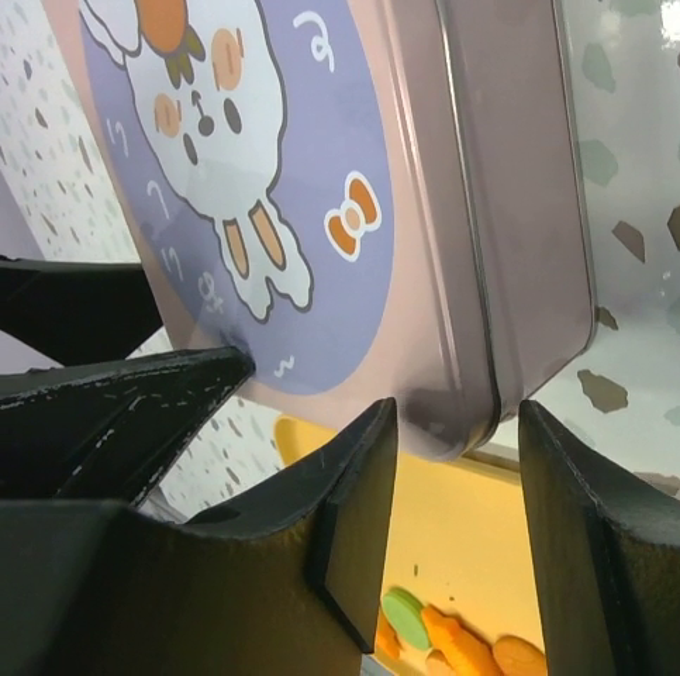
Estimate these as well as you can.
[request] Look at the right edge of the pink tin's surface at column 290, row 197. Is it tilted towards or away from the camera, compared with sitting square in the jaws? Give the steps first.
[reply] Normal (right, down, forward): x=-0.77, y=0.35, z=-0.54
Line between the fingertips: x=0.98, y=0.00, z=-0.22
Result: towards
